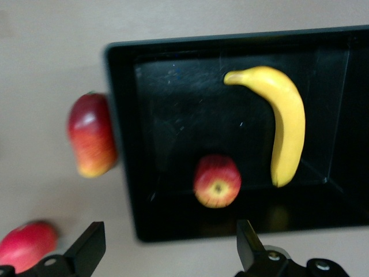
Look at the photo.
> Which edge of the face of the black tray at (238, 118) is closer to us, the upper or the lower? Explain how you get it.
Normal (right, down, forward): x=0.02, y=0.33, z=-0.94
Result: upper
